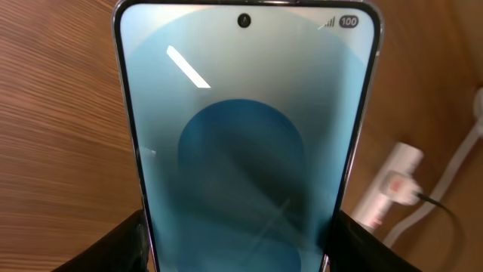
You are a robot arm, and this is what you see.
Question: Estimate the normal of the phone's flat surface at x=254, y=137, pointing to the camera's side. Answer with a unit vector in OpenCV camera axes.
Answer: x=-0.06, y=0.38, z=-0.92

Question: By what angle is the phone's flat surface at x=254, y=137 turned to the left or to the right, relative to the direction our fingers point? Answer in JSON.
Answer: {"direction": "left", "degrees": 3}

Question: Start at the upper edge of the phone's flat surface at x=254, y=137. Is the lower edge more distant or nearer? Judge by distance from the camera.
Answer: More distant

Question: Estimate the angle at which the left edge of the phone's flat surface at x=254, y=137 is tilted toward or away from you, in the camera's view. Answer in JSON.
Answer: {"direction": "away", "degrees": 1}

